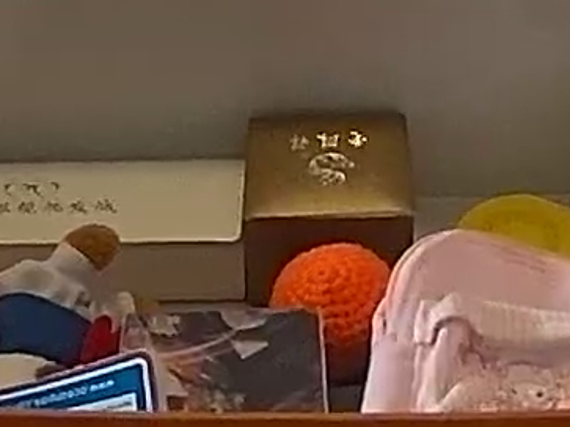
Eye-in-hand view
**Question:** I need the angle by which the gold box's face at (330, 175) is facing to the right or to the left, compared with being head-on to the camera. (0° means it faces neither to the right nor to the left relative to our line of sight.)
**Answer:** 3 degrees to the left.

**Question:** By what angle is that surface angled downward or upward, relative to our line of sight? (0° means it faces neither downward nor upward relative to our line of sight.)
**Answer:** 48 degrees upward.

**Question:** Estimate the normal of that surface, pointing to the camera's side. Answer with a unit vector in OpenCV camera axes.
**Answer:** [-0.07, -0.72, -0.69]

